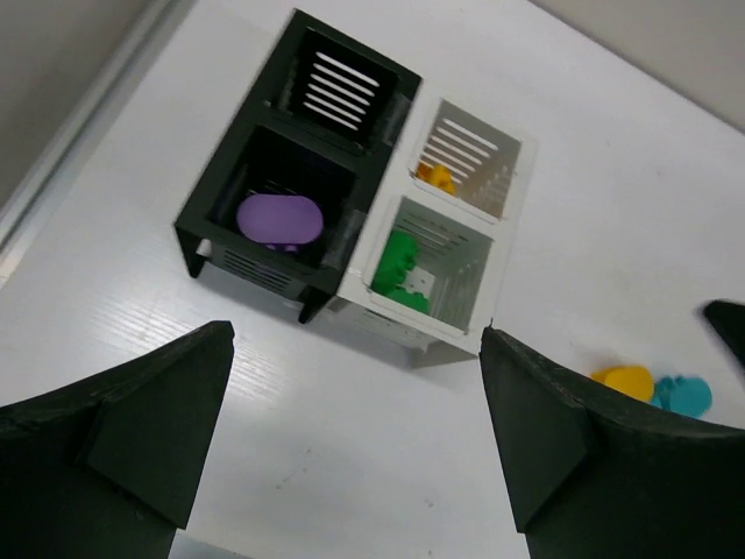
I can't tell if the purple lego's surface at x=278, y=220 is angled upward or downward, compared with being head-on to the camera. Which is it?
Up.

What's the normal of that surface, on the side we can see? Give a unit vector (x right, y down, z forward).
[0.31, -0.27, -0.91]

